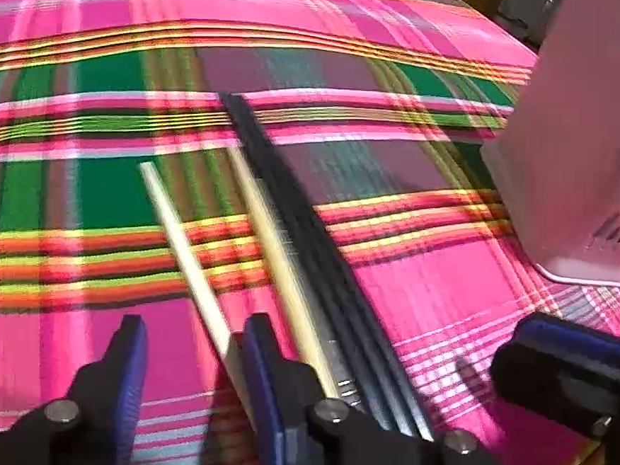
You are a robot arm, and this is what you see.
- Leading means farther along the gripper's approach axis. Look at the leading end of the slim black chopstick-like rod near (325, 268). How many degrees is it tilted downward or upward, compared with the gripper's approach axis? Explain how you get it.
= Ends: upper (224, 92); lower (412, 448)
Axis, lower to upper (right, down, forward): [-0.43, -0.77, 0.47]
Fingers: [-0.27, -0.30, 0.91]
Result: up by 36°
